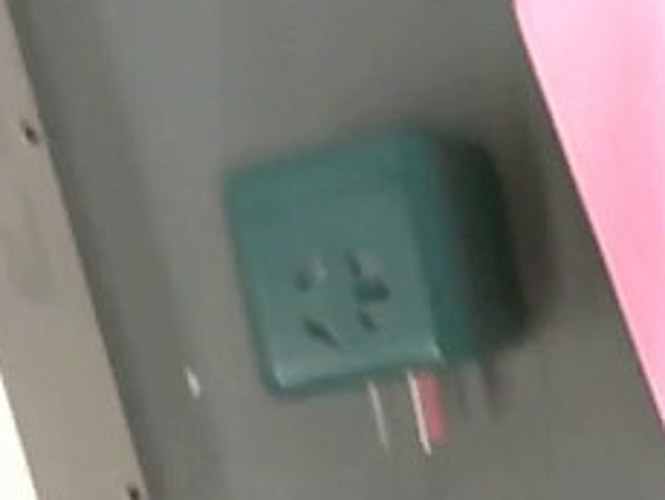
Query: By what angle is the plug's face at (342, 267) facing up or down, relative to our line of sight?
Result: 1° down
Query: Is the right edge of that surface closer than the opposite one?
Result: Yes
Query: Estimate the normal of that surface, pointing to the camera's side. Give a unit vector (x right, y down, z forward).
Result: x=-0.32, y=0.00, z=-0.95
